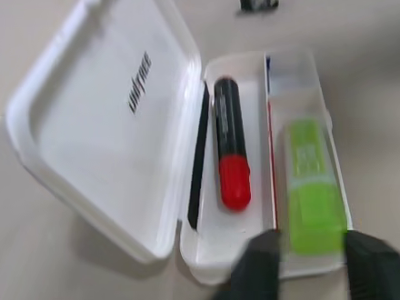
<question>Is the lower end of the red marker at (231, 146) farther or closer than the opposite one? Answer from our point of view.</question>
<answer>closer</answer>
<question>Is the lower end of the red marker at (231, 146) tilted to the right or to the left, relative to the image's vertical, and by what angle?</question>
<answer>6 degrees right</answer>
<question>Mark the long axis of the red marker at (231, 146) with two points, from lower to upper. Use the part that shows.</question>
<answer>(238, 211) and (223, 77)</answer>
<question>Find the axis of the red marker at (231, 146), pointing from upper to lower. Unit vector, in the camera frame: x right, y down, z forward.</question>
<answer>(0.01, 0.66, -0.75)</answer>
